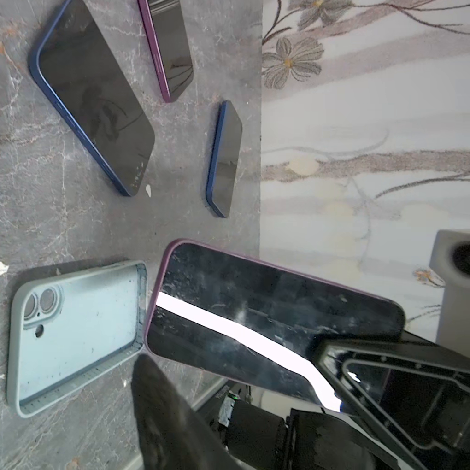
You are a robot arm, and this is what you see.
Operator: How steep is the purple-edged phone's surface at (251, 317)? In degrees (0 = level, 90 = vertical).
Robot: 43°.
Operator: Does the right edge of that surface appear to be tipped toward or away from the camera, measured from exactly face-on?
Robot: Away.
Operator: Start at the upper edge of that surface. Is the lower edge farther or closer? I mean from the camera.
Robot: Farther.
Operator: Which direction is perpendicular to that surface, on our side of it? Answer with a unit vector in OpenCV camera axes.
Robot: [0.51, 0.16, -0.84]
